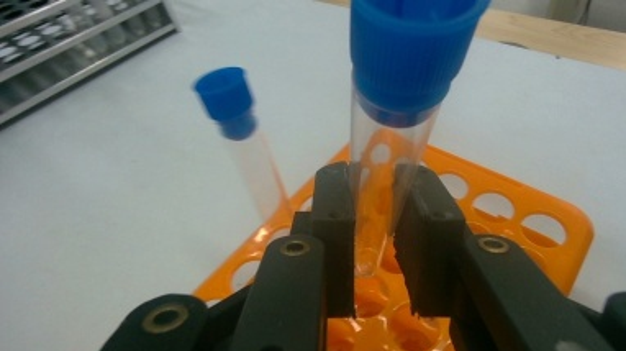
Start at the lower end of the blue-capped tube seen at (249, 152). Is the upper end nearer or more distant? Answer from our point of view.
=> Nearer.
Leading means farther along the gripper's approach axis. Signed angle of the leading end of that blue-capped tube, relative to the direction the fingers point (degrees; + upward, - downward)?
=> -57
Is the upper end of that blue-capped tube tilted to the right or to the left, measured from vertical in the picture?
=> To the left.
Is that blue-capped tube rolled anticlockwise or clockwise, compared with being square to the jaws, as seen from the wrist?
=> Anticlockwise.
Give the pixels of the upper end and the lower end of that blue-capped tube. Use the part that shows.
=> (212, 72) and (283, 225)
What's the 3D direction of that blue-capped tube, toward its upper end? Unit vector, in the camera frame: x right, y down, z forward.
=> x=-0.20, y=-0.67, z=-0.72
